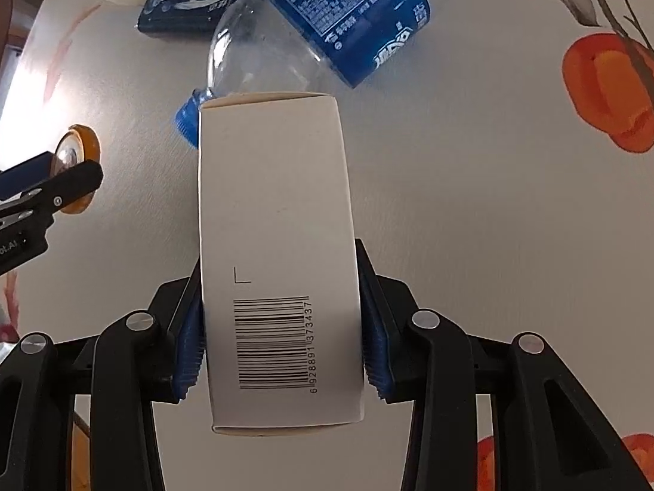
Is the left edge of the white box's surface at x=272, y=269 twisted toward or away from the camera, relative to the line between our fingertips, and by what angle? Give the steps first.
Normal (right, down, forward): [0.08, -0.04, -1.00]
Line between the fingertips: [0.99, -0.01, 0.12]
Result: Away by 2 degrees

